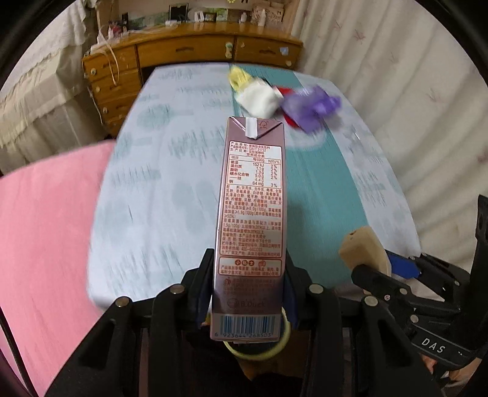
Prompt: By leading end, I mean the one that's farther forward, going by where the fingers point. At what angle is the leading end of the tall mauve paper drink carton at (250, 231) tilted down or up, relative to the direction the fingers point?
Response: 61° up.

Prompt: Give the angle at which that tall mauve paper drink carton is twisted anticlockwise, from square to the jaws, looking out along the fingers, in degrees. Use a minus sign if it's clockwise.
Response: -4

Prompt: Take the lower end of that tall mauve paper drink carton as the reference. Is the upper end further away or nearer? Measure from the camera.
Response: Further away.

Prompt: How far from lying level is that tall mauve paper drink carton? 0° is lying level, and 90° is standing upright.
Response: 13°.

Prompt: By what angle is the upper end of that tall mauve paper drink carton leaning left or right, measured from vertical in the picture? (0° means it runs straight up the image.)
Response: 3° right.

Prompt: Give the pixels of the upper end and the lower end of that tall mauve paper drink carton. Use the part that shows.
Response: (255, 117) and (242, 343)

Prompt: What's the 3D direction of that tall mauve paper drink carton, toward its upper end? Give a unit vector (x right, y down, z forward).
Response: (0.06, -0.96, 0.28)

